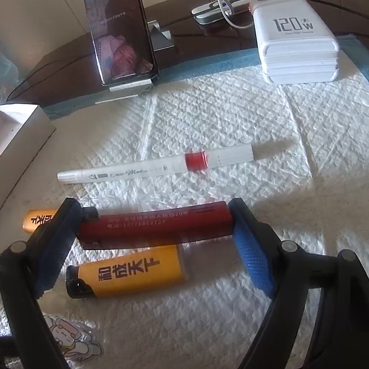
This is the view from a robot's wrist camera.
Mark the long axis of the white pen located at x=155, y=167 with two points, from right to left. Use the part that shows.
x=253, y=151 and x=57, y=179
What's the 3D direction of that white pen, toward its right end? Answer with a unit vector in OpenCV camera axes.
[0.95, -0.11, -0.29]
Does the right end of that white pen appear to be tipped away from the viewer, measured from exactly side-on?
no
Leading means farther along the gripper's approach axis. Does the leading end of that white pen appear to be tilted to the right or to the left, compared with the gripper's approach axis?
to the left
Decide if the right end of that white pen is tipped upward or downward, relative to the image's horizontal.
upward
